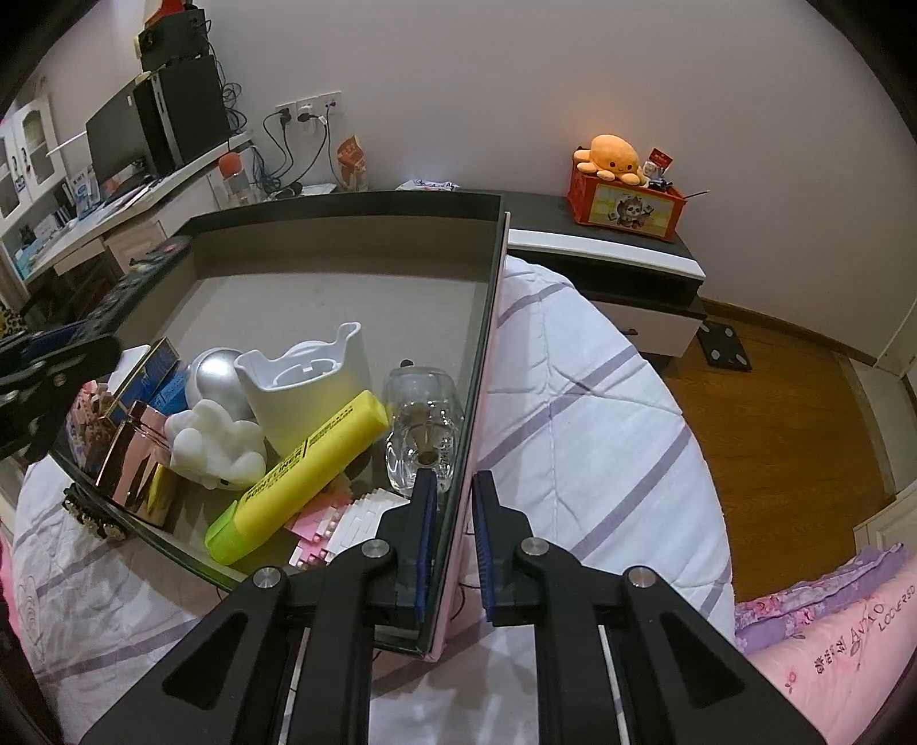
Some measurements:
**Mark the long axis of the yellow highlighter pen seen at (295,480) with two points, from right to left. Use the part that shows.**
(381,402) and (213,558)

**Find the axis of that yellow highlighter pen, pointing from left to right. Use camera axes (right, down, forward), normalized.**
x=0.76, y=-0.65, z=0.06

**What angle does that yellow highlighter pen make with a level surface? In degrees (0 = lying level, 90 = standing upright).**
21°

